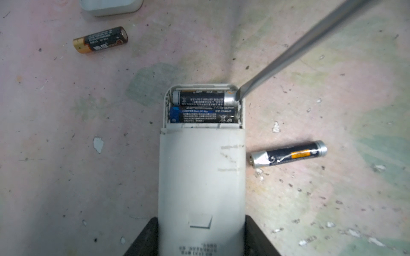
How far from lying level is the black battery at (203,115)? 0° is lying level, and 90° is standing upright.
6 deg

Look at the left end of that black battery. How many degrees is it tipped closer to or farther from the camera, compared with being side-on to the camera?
2 deg farther

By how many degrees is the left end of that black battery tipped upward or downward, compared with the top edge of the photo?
1 deg up

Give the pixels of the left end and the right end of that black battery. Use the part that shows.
(169,114) and (238,116)

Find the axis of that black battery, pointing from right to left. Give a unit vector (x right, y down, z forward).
[-1.00, -0.03, 0.02]

